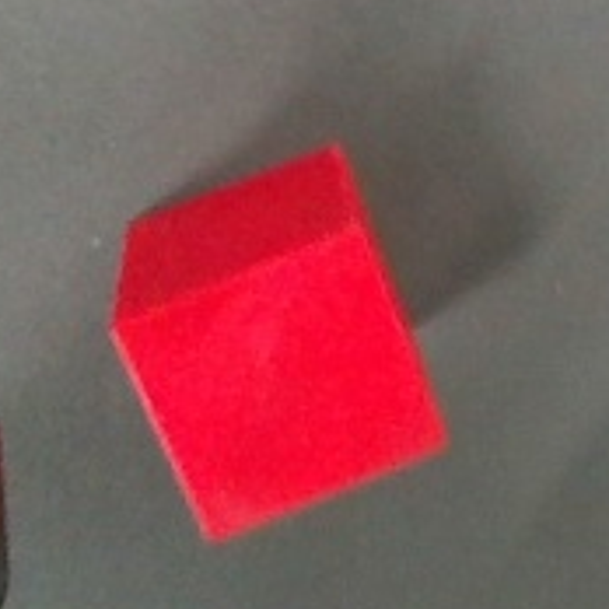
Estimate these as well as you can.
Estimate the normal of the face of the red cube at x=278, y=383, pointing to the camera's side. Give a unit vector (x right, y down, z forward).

x=0.05, y=0.41, z=-0.91

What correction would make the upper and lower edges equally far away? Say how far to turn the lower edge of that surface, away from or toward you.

turn it toward me by 27 degrees

